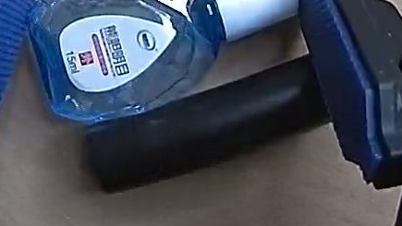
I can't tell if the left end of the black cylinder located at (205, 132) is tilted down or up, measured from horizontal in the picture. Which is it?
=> Down
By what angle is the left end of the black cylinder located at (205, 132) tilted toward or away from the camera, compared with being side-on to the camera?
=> 0°
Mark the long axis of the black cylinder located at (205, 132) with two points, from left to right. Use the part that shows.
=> (86, 169) and (321, 84)
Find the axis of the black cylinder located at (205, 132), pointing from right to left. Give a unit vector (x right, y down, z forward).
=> (-0.93, 0.36, -0.01)
